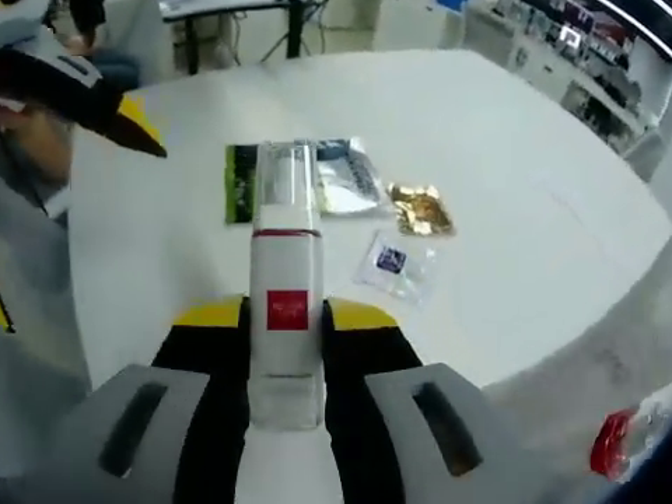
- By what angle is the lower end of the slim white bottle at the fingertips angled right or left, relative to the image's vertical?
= 1 deg right
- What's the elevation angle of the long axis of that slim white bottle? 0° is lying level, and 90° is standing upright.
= 22 deg
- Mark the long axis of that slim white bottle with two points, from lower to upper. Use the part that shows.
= <288, 430> and <285, 140>
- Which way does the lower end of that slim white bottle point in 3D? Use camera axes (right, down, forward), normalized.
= x=0.06, y=0.98, z=-0.18
